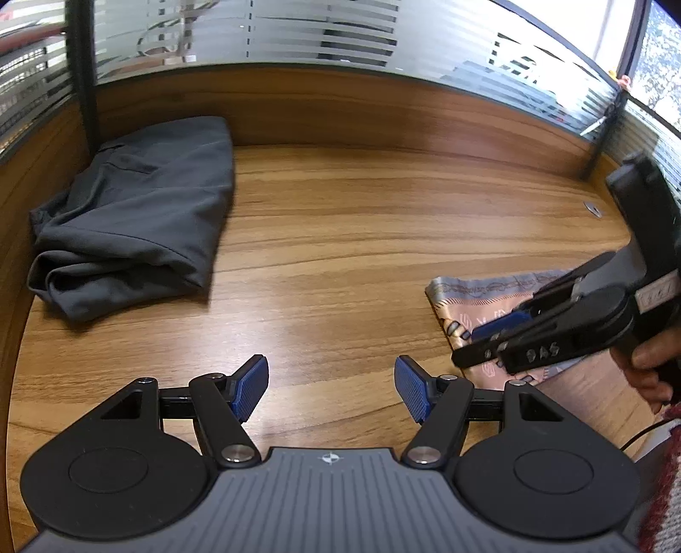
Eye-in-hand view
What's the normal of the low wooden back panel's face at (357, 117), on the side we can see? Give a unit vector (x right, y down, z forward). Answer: (0.30, 0.68, -0.67)
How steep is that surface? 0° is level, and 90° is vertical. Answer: 86°.
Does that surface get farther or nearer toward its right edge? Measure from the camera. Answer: Farther.
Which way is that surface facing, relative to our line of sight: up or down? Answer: Down.
